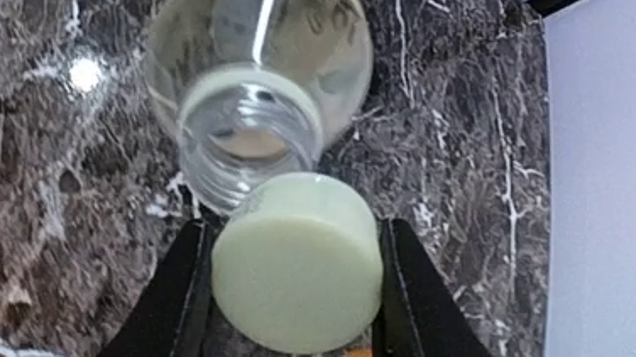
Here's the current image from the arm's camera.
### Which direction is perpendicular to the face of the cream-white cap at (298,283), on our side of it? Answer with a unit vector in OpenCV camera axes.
x=-0.04, y=0.36, z=-0.93

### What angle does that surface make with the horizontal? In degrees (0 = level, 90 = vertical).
51 degrees

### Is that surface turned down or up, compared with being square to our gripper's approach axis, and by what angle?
26 degrees up

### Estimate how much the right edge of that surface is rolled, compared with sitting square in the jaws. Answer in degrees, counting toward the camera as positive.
4

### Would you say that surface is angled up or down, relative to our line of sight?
down

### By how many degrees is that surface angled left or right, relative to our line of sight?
5 degrees left

